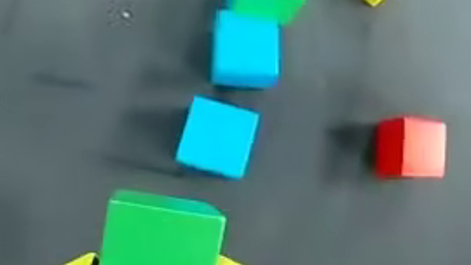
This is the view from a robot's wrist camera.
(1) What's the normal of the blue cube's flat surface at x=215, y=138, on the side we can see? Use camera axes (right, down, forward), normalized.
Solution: x=0.16, y=-0.12, z=-0.98
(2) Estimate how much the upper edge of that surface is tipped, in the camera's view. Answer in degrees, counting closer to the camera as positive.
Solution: -6
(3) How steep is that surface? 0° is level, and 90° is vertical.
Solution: 1°
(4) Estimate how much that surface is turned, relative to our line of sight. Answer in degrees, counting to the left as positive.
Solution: -6
